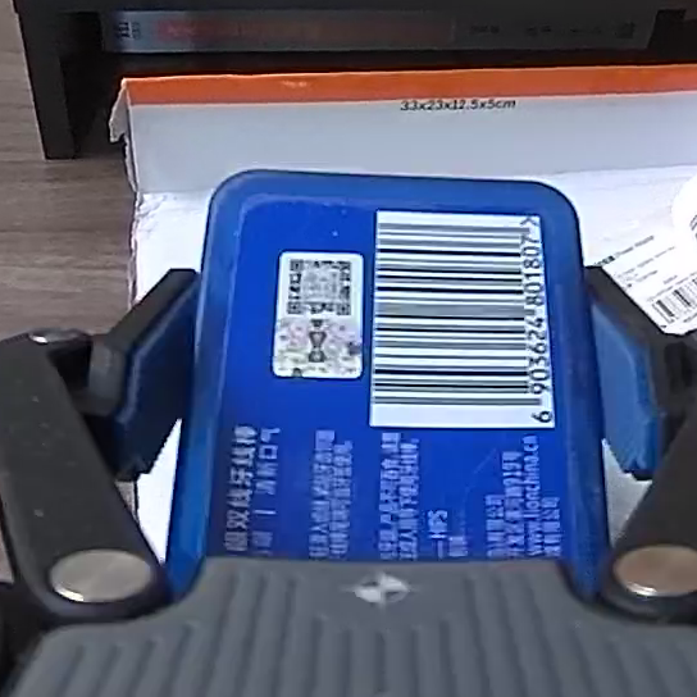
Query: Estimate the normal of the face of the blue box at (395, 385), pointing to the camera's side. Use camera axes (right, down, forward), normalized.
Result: (0.00, -0.46, -0.89)
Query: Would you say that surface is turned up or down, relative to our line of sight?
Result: up
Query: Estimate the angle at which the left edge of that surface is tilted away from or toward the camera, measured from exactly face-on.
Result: 3 deg toward
